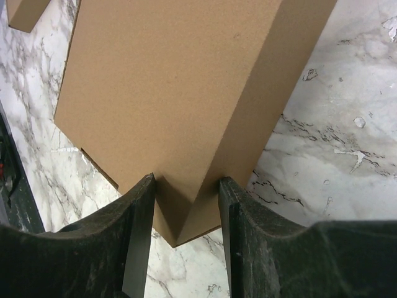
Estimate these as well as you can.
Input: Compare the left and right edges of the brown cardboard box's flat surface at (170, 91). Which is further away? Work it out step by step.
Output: Normal (right, down, forward): (-0.60, -0.02, -0.80)
Result: the left edge
